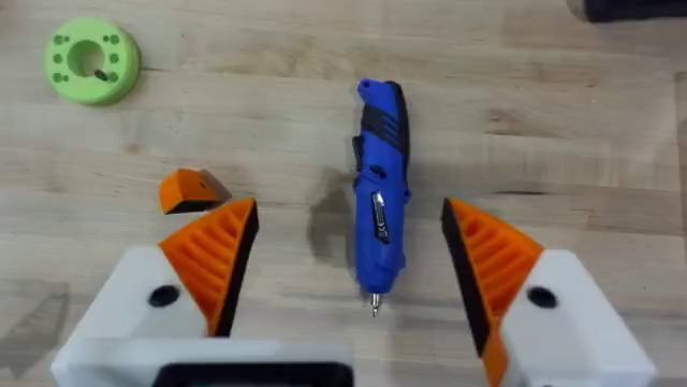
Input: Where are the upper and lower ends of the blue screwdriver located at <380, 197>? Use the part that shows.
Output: <385, 80> and <376, 315>
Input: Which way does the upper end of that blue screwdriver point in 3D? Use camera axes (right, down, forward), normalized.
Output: (0.04, -1.00, 0.05)
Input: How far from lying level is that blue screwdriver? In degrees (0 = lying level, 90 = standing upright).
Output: 3°.
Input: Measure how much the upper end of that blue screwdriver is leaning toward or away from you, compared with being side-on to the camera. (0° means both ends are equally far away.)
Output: Away from me by 3°.
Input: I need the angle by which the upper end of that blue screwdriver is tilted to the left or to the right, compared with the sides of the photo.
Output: To the right by 2°.
